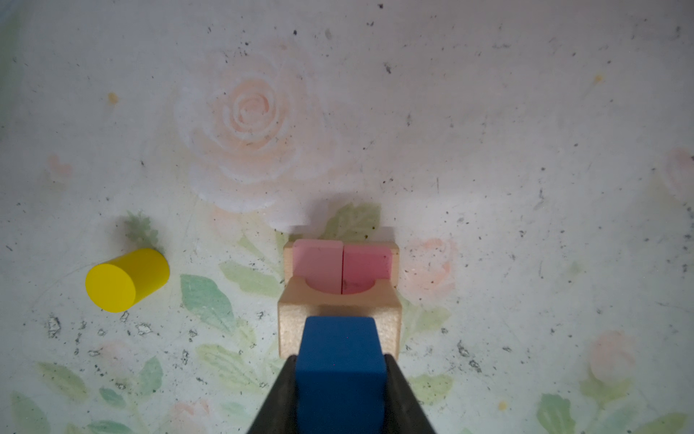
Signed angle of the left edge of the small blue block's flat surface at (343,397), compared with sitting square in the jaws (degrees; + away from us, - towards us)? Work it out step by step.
Normal (right, down, forward): (0.02, 0.06, -1.00)
Line between the fingertips: (1.00, 0.00, 0.04)
Result: 1
